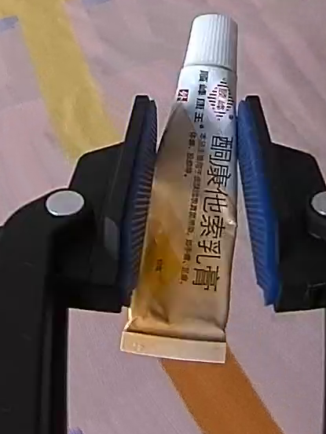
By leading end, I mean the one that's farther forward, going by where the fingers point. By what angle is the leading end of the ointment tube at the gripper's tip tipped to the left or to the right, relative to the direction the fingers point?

to the right by 9 degrees

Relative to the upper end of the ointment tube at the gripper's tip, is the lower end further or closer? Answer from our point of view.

closer

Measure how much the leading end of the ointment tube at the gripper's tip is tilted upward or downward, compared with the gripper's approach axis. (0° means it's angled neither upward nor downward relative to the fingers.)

upward by 28 degrees

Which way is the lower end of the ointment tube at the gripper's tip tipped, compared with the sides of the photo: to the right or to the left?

to the left

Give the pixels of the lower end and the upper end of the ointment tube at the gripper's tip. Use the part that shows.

(170,360) and (220,14)

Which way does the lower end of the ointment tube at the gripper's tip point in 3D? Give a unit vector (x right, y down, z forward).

(-0.16, 0.93, -0.33)

